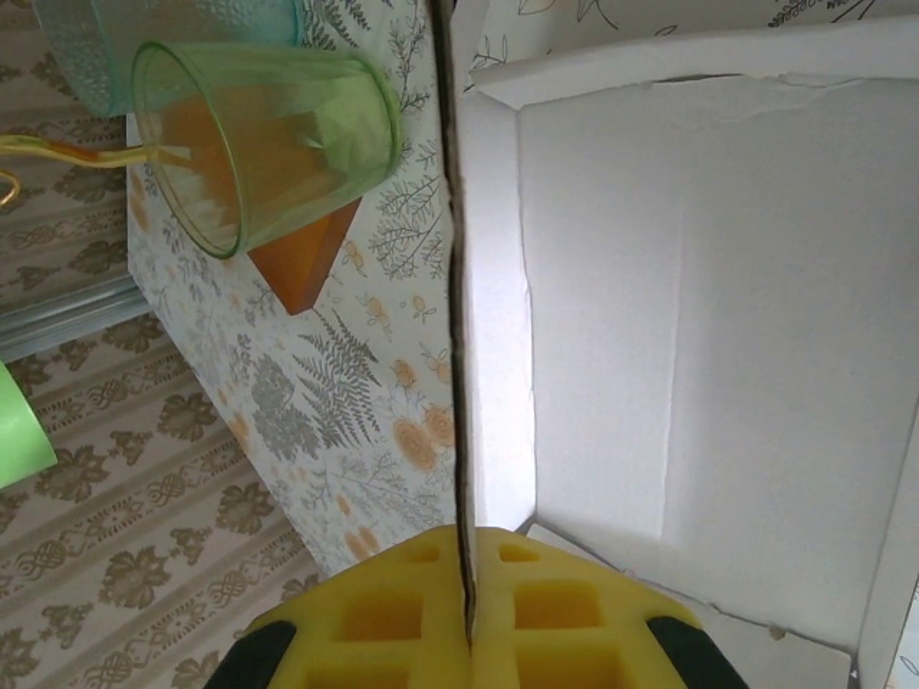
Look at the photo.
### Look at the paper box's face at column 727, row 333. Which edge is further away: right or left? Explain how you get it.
Normal (right, down, forward): x=-0.62, y=0.38, z=-0.68
Result: The left edge.

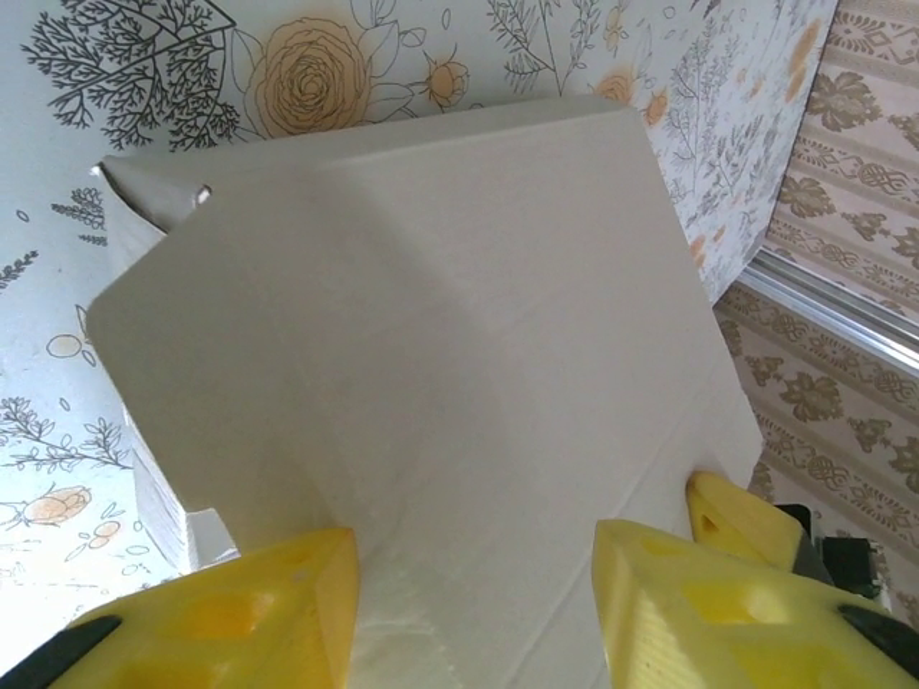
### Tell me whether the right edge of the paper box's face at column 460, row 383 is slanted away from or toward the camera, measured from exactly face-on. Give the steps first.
Normal (right, down, forward): x=0.68, y=-0.18, z=-0.71
Result: Away from the camera.

